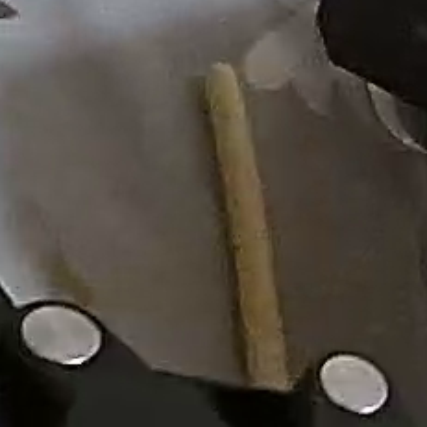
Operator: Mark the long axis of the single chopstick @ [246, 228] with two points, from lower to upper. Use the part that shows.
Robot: [264, 394] and [216, 64]
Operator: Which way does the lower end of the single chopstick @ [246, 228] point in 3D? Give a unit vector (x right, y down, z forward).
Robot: x=0.21, y=0.93, z=-0.29
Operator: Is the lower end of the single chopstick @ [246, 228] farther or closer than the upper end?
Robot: Closer
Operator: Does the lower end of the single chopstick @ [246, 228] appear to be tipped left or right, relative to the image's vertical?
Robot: Right
